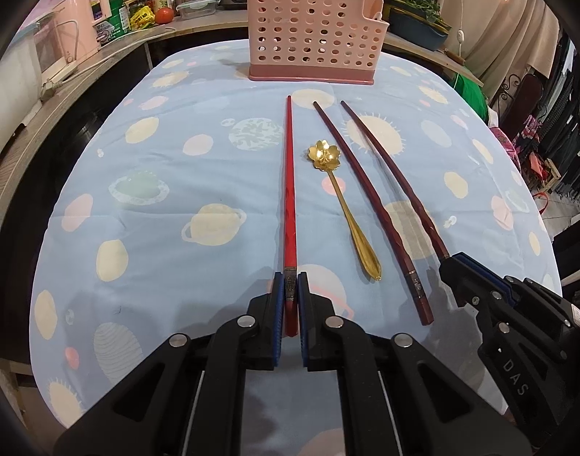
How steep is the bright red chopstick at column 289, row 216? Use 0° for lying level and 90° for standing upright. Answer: 2 degrees.
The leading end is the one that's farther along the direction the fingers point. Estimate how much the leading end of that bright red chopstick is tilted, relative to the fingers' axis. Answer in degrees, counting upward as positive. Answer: 43
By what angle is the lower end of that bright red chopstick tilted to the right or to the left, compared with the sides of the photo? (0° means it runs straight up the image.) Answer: 0 degrees.
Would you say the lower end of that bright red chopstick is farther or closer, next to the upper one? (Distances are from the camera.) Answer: Closer.
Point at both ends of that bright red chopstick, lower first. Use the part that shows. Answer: column 290, row 336 and column 289, row 95
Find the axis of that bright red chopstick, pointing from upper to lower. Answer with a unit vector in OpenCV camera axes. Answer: x=0.01, y=0.87, z=-0.49
